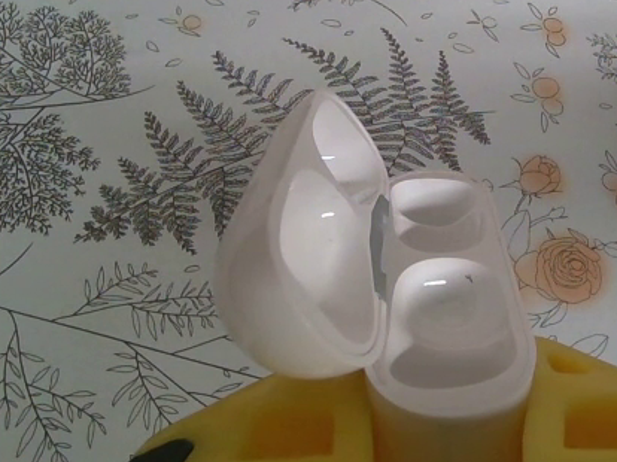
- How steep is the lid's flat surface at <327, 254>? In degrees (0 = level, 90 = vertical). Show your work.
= Normal (right, down, forward): [0.77, -0.47, -0.44]
Up: [-0.04, -0.33, -0.94]
Result: 58 deg
